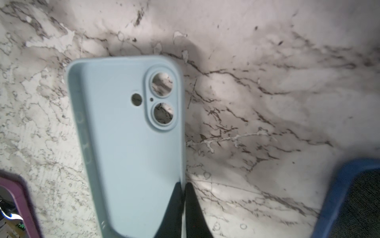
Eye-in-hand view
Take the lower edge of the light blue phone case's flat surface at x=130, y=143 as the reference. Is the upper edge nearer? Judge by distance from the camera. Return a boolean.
true

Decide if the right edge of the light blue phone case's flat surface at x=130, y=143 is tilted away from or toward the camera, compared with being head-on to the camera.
toward

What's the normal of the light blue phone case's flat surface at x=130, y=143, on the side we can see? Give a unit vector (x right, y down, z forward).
(-0.18, 0.31, -0.94)

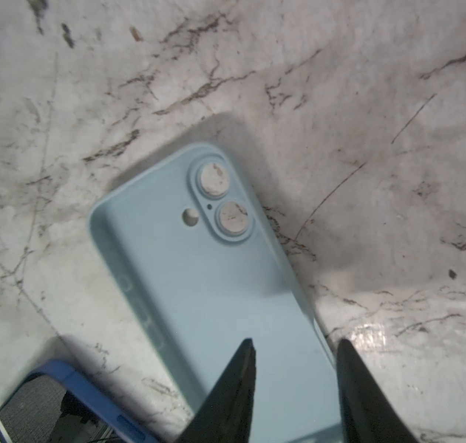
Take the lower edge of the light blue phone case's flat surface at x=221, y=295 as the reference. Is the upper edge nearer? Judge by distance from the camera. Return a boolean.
true

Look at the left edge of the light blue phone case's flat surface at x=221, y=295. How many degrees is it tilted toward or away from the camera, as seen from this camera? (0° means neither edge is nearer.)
22° away

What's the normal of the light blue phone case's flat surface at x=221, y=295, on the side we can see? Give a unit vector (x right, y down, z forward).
(-0.32, 0.20, -0.93)

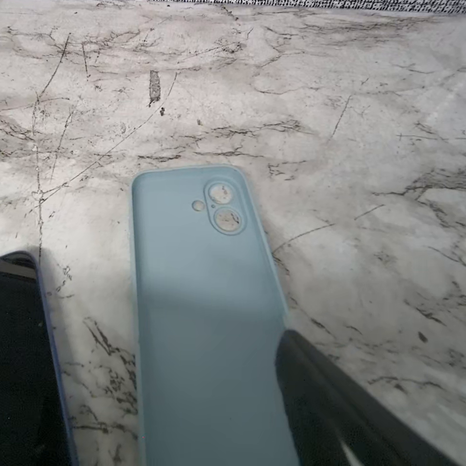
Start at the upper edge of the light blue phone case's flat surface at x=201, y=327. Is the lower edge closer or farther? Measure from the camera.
closer

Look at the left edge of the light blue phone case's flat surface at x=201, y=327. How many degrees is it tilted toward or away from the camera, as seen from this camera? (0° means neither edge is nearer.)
8° toward

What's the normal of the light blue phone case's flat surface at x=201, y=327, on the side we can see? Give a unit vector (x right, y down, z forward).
(0.21, -0.49, -0.85)

